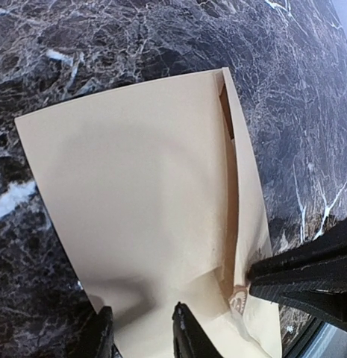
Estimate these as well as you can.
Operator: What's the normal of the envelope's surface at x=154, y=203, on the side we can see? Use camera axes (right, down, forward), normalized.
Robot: x=0.60, y=-0.04, z=-0.80
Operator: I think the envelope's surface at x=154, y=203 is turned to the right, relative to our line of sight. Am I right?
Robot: Yep.
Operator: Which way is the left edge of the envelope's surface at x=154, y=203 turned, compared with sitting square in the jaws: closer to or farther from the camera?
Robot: Closer.
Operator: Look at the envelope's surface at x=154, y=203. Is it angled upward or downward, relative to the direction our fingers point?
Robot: Up.
